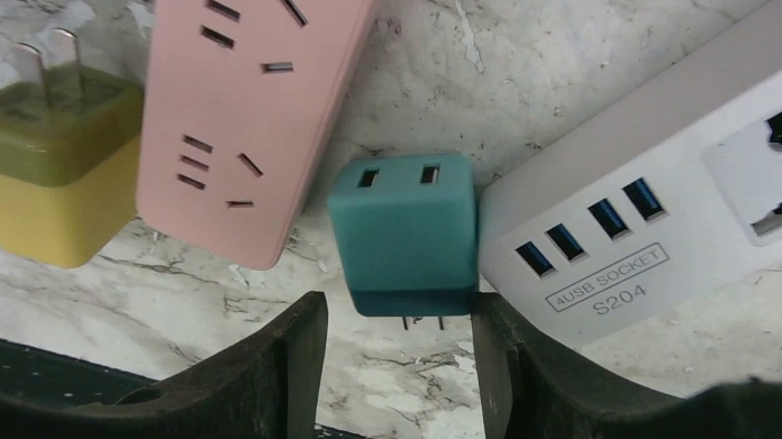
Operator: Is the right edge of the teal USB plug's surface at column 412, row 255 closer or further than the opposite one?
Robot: closer
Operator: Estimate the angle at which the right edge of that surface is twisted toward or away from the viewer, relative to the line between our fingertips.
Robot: toward the viewer by 8°
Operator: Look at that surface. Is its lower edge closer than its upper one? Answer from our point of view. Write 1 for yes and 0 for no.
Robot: 0
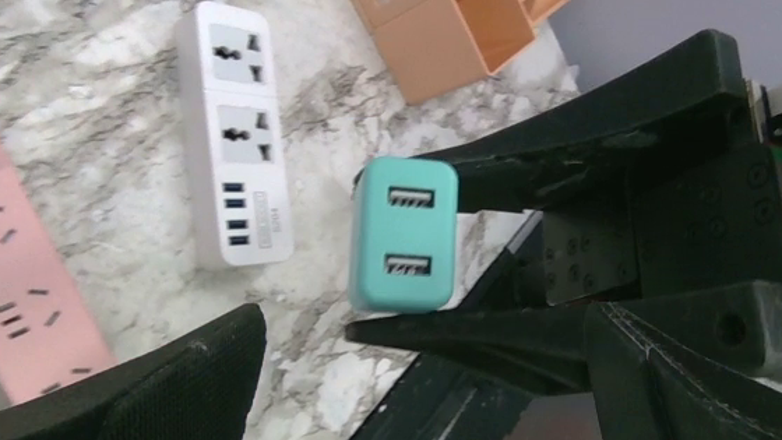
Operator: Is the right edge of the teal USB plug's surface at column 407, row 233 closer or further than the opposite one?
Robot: further
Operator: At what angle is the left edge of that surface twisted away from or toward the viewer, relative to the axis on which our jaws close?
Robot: toward the viewer by 15°
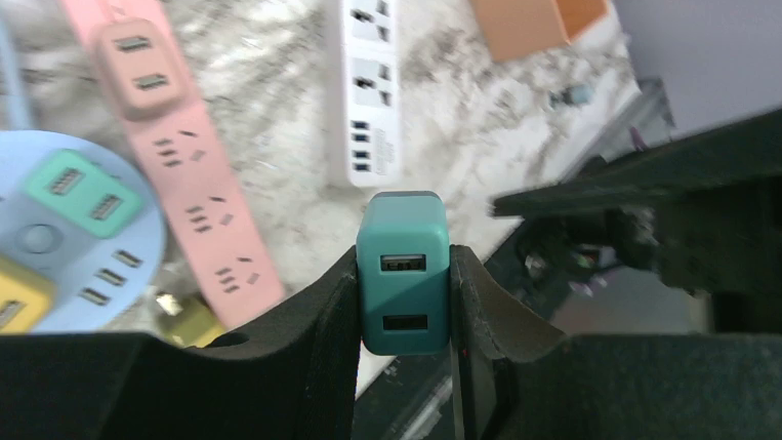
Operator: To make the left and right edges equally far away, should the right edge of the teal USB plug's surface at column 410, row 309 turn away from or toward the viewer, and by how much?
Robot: 0°
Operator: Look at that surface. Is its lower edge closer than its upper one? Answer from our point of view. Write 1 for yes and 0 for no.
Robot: 0
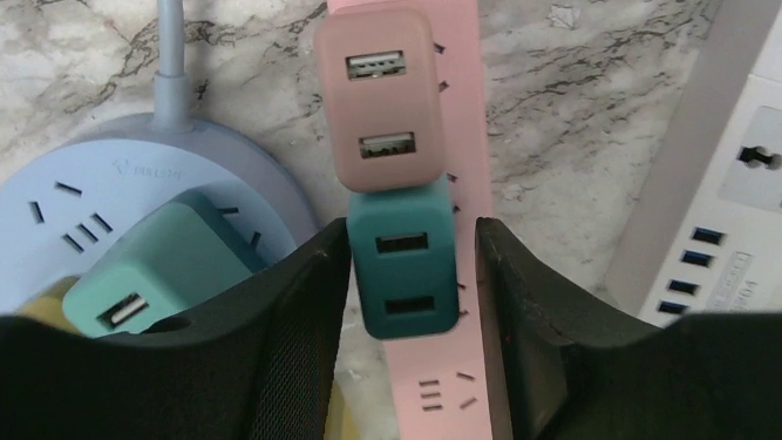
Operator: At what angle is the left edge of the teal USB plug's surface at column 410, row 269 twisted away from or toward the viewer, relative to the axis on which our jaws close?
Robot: toward the viewer by 3°
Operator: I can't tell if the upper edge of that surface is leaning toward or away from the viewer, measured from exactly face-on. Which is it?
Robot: toward the viewer
